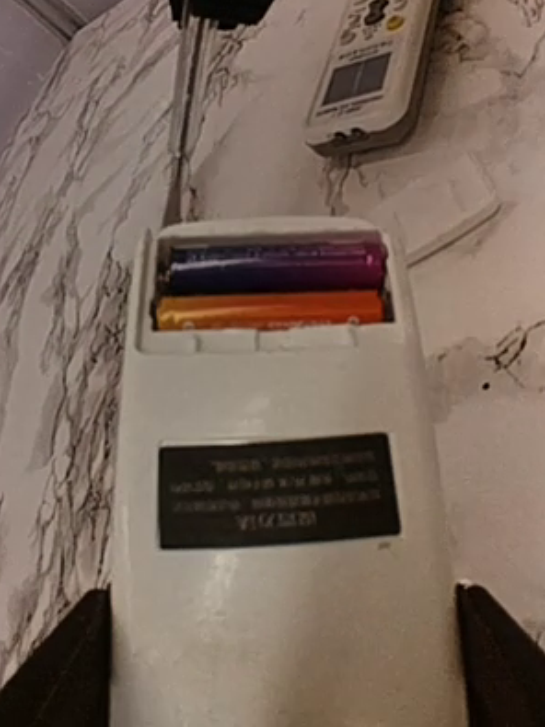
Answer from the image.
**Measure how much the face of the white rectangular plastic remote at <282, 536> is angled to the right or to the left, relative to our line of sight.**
0°

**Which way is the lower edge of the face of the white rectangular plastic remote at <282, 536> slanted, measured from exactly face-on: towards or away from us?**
Towards

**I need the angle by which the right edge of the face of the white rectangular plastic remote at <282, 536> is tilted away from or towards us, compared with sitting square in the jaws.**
1° away

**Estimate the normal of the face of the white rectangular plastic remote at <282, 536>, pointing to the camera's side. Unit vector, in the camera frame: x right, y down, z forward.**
x=-0.02, y=-0.47, z=-0.88

